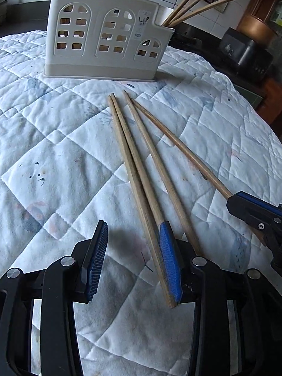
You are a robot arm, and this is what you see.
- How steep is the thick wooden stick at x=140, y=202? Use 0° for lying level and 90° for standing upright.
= 1°
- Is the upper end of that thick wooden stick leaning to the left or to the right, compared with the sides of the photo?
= left
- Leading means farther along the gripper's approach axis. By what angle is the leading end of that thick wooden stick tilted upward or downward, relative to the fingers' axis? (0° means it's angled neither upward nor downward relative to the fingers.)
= up by 45°
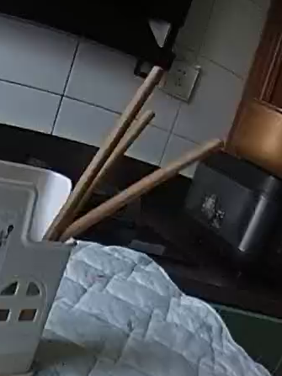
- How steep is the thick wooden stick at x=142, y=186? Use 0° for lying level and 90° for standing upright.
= 54°
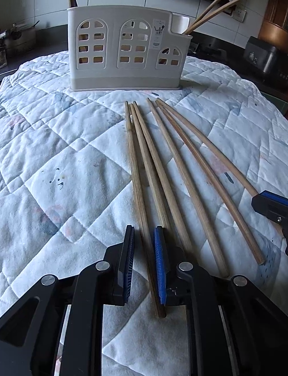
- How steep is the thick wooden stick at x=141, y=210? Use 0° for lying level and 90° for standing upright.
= 1°
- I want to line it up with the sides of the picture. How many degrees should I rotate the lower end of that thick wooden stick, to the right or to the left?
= turn it left by 9°
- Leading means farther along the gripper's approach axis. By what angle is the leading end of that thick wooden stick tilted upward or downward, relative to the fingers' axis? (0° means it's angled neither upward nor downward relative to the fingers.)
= up by 41°
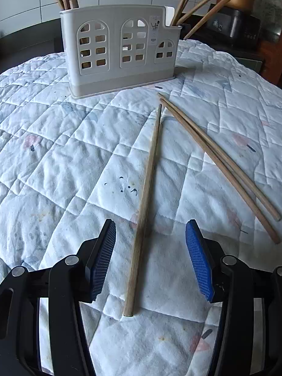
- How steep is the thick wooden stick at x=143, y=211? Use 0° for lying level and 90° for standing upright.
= 1°
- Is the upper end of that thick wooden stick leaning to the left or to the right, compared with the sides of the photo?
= right
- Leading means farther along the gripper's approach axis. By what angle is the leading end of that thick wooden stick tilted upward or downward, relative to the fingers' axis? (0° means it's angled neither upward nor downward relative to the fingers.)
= up by 39°
